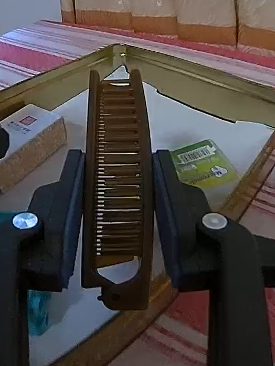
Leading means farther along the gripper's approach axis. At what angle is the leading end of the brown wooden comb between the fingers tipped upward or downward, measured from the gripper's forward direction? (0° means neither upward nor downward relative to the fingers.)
32° up
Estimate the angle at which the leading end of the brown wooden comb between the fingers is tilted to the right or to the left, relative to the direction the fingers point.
0°
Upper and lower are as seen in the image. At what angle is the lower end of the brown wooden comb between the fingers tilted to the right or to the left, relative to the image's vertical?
0°
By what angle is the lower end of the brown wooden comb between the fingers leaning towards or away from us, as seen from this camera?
27° towards
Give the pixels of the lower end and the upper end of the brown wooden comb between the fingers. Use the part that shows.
(118, 310) and (117, 70)
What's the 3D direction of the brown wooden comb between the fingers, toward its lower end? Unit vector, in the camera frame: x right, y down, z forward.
x=0.04, y=0.91, z=-0.41
